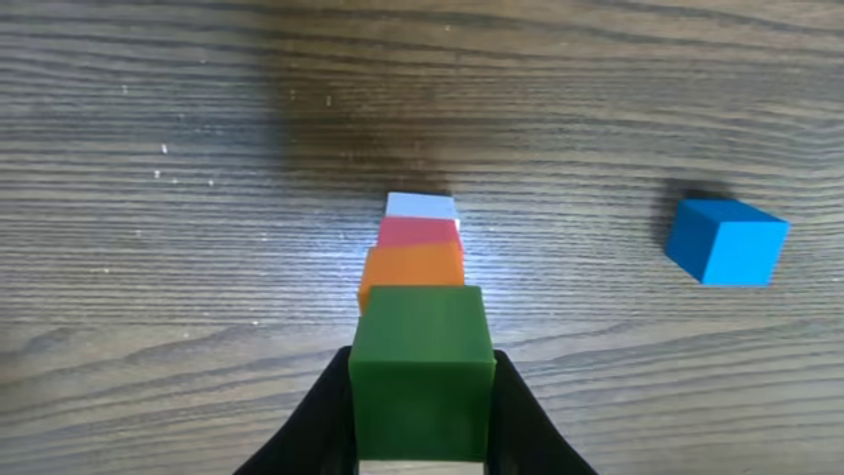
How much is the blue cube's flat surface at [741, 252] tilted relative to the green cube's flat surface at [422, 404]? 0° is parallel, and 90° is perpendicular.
8°.

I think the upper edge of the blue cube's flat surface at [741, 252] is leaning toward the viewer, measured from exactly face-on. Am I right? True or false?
True.

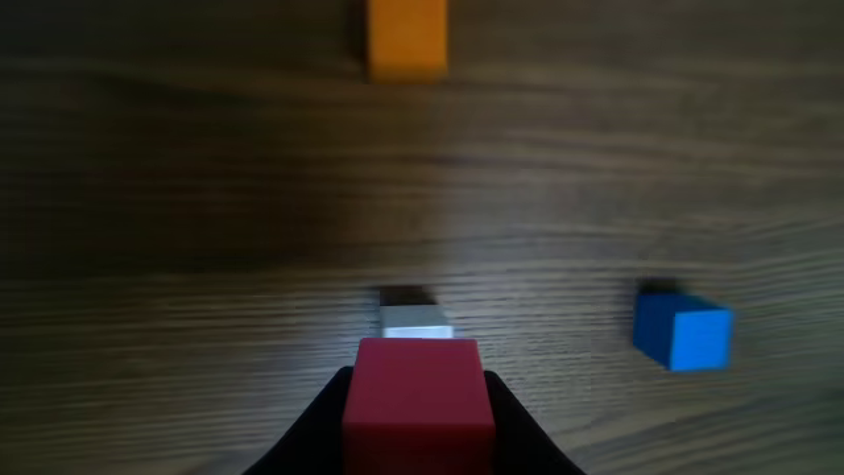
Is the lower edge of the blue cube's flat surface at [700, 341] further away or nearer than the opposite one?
Further away.

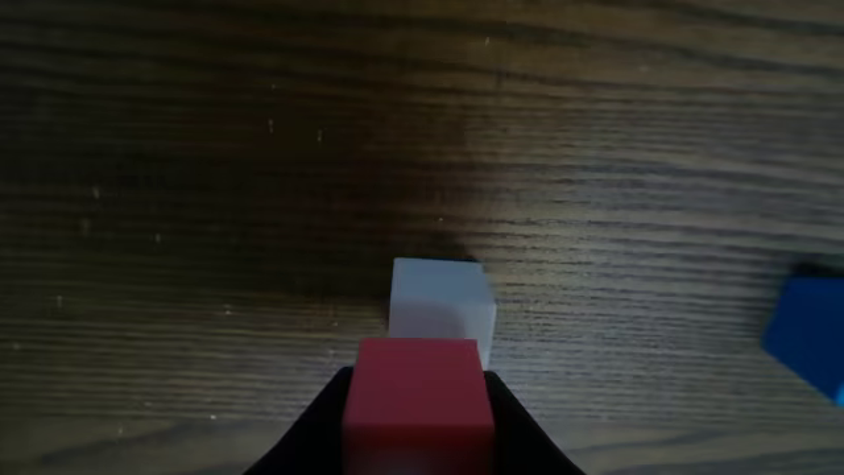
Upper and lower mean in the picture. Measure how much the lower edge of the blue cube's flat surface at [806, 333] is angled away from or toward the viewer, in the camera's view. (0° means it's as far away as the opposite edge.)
2° toward.

